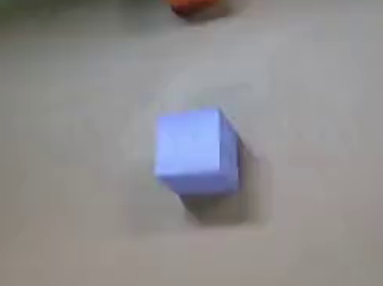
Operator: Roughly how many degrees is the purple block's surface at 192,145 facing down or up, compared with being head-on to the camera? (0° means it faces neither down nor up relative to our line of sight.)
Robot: Up by 22 degrees.
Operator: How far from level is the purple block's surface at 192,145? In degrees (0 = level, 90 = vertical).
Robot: 1 degree.
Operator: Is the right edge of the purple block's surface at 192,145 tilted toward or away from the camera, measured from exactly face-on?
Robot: Toward.
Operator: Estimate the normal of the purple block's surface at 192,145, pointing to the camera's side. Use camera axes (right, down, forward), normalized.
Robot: x=-0.31, y=-0.36, z=-0.88
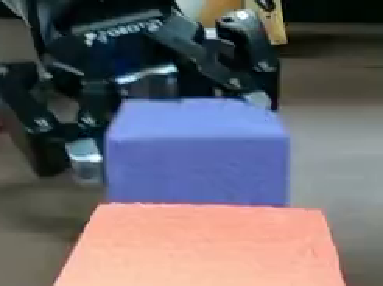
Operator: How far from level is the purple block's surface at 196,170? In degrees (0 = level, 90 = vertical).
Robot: 89 degrees.
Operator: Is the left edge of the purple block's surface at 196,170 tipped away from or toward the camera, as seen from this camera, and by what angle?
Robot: Toward by 3 degrees.
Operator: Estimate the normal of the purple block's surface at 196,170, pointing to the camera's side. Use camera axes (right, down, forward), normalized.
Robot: x=0.04, y=0.31, z=-0.95
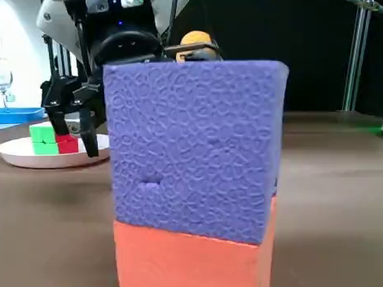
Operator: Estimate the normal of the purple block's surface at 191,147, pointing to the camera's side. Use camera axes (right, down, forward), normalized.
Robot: x=-0.32, y=0.17, z=-0.93
